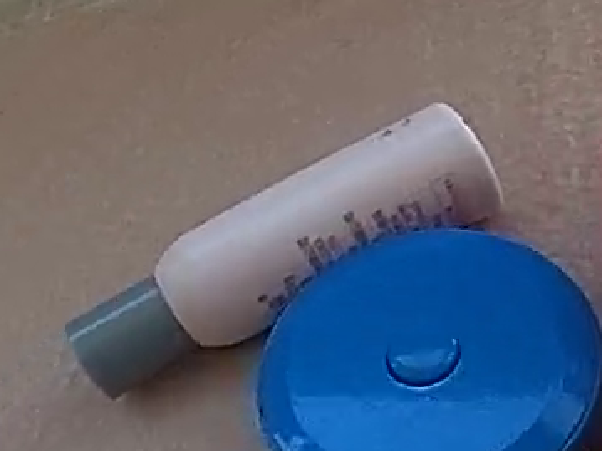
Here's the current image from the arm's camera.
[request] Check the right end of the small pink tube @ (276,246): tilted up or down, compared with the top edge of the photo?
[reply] Up
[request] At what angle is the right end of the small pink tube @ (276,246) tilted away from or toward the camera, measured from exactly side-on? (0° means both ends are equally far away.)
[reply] 4 degrees toward the camera
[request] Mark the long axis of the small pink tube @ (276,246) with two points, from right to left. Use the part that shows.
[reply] (475,133) and (84,371)
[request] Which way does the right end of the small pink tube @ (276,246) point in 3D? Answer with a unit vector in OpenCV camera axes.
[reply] [0.84, -0.54, -0.03]
